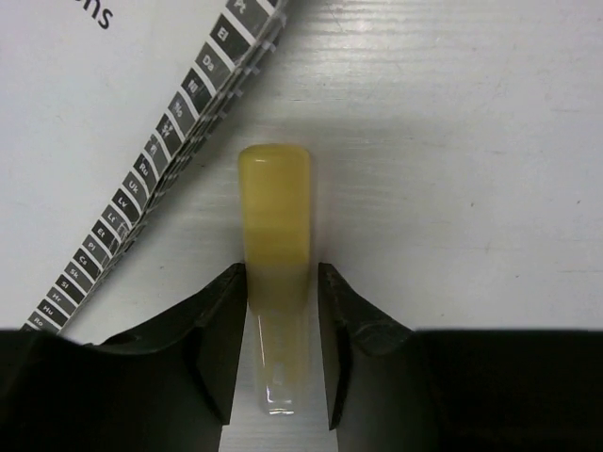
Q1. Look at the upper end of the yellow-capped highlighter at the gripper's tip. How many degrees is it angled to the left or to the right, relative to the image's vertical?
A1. 3 degrees left

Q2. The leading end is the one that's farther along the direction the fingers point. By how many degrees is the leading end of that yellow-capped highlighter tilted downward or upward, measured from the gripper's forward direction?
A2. 61 degrees up

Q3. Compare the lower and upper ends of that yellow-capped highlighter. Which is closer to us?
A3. upper

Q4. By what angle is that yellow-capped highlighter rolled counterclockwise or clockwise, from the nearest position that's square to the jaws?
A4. 1 degree CCW

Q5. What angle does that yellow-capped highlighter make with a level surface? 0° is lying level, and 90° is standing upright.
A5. 1 degree

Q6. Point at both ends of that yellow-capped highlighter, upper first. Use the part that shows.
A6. <272, 144> and <284, 414>

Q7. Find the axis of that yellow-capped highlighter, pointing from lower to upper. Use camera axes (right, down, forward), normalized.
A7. [-0.02, -0.93, -0.37]

